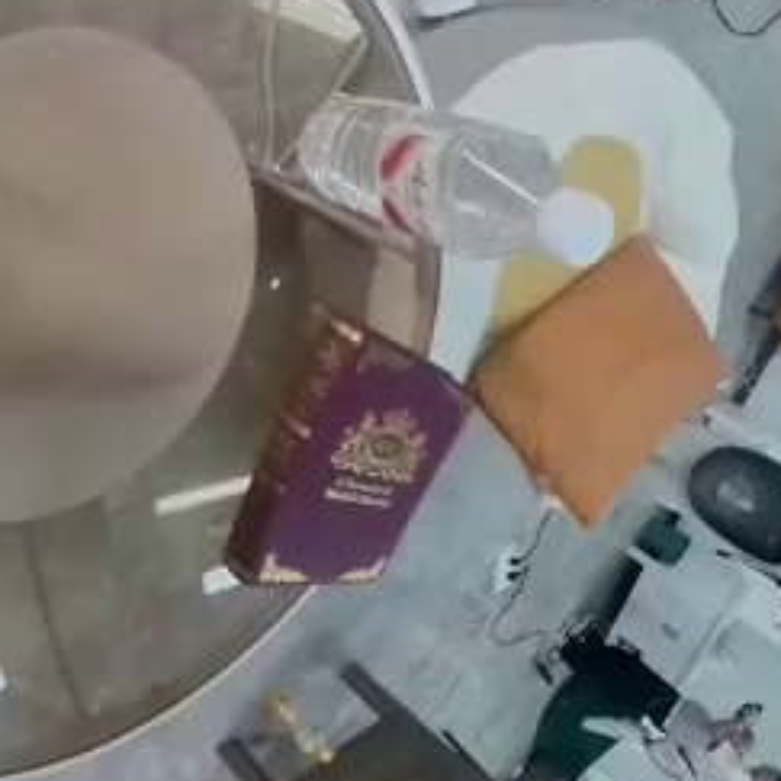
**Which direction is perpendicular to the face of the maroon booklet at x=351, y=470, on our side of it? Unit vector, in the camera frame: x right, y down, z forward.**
[0.53, 0.41, -0.75]

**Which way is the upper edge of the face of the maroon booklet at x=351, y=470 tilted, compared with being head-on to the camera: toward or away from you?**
toward me

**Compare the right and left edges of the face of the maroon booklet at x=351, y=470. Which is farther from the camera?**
the right edge

